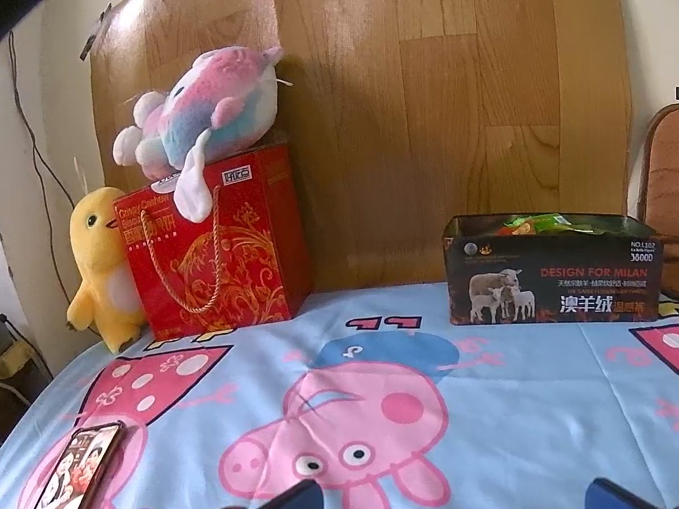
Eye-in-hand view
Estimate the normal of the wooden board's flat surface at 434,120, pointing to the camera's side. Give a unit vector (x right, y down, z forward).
[-0.28, 0.32, -0.90]

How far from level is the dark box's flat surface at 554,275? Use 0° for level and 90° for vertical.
86 degrees

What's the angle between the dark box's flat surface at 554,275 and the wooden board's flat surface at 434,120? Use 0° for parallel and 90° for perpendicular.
5 degrees

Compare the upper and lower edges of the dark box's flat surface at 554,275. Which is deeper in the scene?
Lower

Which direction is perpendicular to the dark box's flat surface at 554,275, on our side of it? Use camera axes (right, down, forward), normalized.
[-0.32, 0.25, -0.91]

